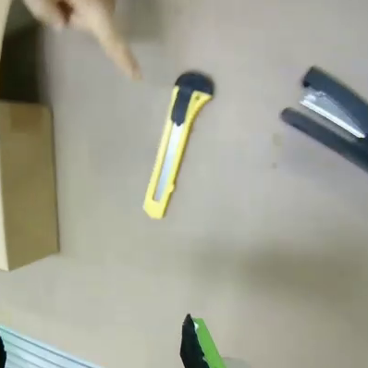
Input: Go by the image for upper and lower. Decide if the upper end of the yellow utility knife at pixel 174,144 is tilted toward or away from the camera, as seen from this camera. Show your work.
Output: Ends: upper 195,71; lower 150,217
Axis, lower to upper (right, down, forward): (0.33, -0.91, -0.27)
Result: toward
